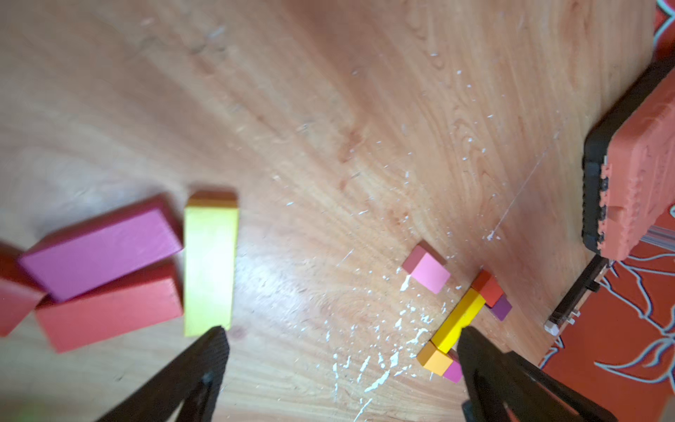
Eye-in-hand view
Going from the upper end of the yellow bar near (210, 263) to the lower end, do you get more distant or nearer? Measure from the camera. More distant.
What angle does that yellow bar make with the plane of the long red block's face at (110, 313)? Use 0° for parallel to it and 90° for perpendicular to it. 1 degree.
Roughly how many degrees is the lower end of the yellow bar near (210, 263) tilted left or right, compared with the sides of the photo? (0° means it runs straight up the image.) Left by 2 degrees.
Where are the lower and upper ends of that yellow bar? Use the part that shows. (208, 334) and (212, 199)
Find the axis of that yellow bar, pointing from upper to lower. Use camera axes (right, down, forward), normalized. x=-0.17, y=0.94, z=0.29
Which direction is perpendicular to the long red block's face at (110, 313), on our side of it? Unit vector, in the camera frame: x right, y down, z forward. x=0.42, y=0.32, z=-0.85
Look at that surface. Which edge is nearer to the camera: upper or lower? Upper.
